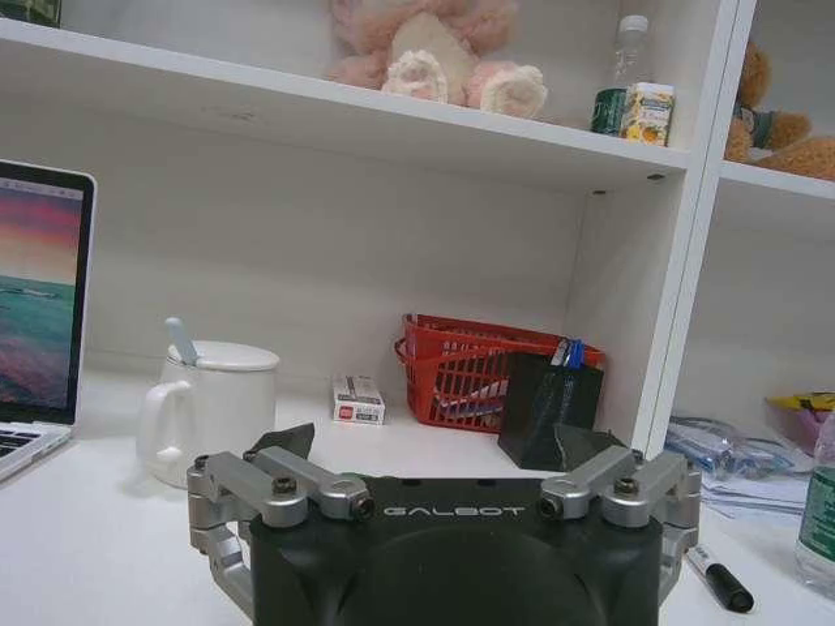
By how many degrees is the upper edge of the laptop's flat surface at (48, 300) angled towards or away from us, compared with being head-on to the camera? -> 7 degrees towards
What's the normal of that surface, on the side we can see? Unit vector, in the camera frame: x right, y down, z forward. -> [0.10, 0.12, -0.99]
